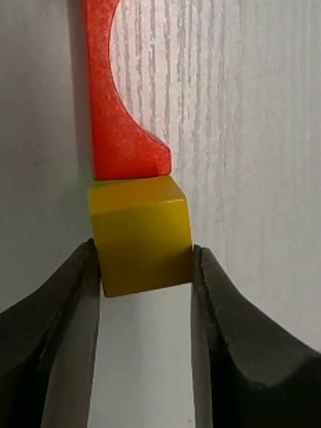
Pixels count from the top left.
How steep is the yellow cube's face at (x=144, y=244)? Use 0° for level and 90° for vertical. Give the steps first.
Normal (right, down, forward): (0.13, 0.20, -0.97)
Up: (0.16, 0.29, -0.94)
Result: 5 deg
